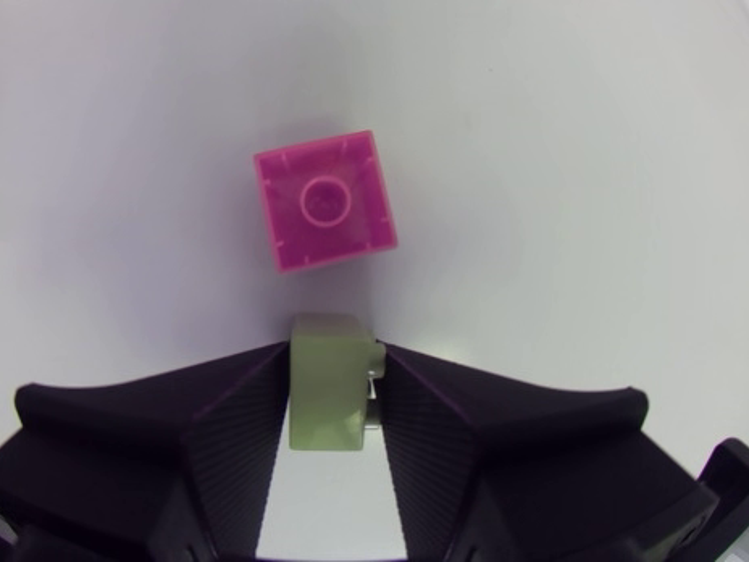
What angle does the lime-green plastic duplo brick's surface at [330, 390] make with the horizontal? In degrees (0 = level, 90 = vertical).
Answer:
4 degrees
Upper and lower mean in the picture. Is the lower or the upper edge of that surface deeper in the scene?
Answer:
The lower edge
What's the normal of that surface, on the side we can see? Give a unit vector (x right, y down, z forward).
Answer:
(0.13, 0.17, -0.98)
